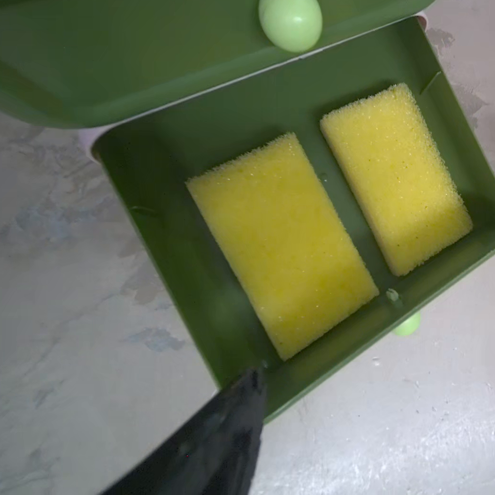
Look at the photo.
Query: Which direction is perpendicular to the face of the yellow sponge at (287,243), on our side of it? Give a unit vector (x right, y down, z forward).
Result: x=-0.13, y=0.00, z=-0.99
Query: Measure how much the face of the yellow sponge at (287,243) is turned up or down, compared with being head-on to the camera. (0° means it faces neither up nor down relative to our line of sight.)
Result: up by 1 deg
